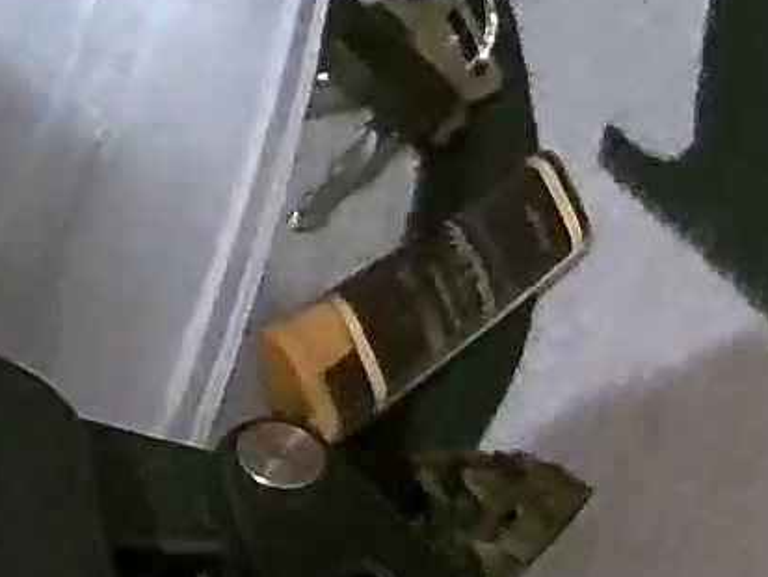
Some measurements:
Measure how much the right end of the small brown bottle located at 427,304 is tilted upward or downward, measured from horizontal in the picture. up by 37 degrees
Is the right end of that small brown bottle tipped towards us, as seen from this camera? no
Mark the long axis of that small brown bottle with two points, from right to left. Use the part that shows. 574,183 and 270,414
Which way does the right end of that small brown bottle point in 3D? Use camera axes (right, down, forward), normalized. x=0.67, y=-0.42, z=0.61
